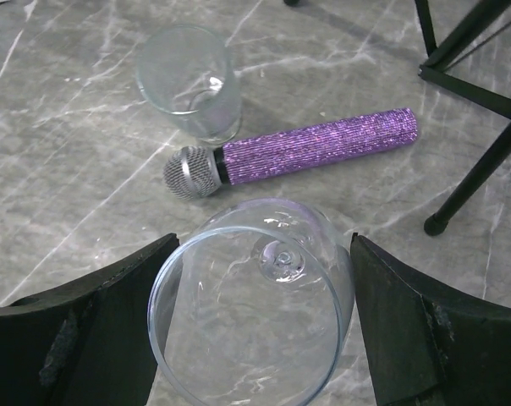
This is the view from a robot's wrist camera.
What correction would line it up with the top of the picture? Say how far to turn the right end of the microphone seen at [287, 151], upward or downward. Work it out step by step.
Ends: right [416, 124]; left [164, 178]
Result: Turn it down by 12 degrees
